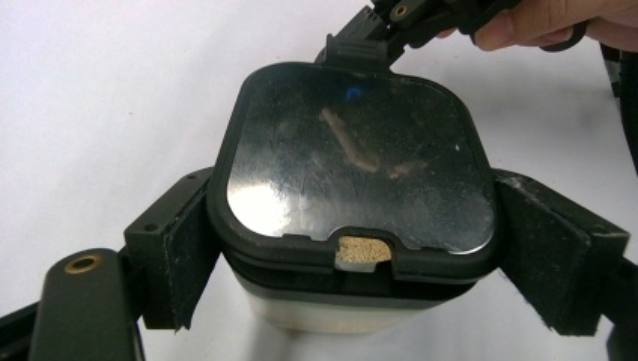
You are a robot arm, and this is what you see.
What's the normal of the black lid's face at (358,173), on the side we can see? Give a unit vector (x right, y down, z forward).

x=0.09, y=-0.51, z=-0.86

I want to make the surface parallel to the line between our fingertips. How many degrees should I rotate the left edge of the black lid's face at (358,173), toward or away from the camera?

Turn it away from the camera by 5 degrees.

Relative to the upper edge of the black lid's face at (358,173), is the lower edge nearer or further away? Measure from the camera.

Nearer.

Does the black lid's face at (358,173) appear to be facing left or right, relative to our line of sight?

Right.

